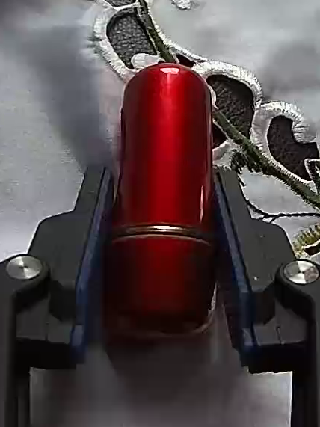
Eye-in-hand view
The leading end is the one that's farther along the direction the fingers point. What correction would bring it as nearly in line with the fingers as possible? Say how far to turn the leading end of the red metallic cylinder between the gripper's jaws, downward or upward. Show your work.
Ends: upper (171,64); lower (156,338)
Axis, lower to upper (right, down, forward): x=0.05, y=-0.95, z=0.31
Fingers: x=-0.02, y=-0.56, z=0.83
Result: Turn it 38° downward

